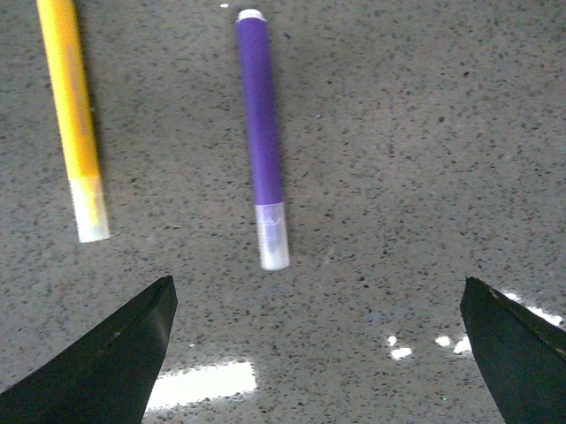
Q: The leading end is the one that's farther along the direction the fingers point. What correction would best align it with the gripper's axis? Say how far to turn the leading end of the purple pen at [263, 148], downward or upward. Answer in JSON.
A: {"turn": "down", "degrees": 66}
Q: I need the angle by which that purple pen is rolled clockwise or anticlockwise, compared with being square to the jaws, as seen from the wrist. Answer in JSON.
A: {"direction": "anticlockwise", "degrees": 8}
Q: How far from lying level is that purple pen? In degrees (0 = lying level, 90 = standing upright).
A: 0 degrees.
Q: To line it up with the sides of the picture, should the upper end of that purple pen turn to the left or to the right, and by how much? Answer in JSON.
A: {"turn": "right", "degrees": 6}
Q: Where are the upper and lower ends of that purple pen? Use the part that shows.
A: [250, 9] and [275, 269]
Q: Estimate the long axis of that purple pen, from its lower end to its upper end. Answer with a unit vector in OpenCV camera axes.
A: (-0.09, -0.99, -0.08)
